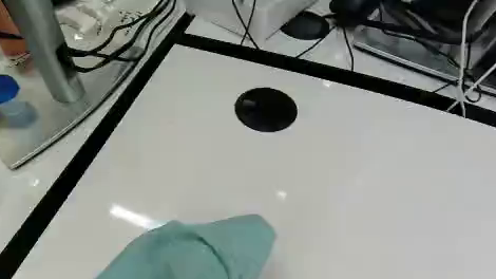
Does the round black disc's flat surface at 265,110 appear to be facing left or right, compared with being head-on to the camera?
Right.

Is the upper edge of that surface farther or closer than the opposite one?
Farther.

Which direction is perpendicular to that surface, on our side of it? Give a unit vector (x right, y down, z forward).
(0.13, -0.72, -0.68)

